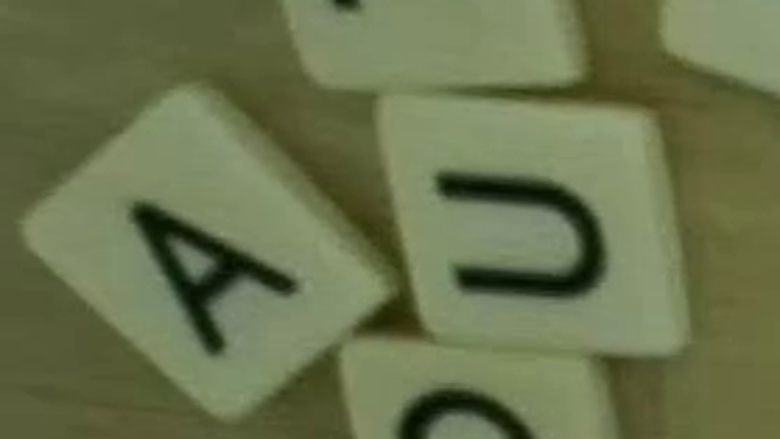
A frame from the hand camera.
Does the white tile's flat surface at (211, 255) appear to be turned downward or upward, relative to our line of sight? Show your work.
Normal (right, down, forward): [-0.50, 0.25, -0.83]
Result: downward
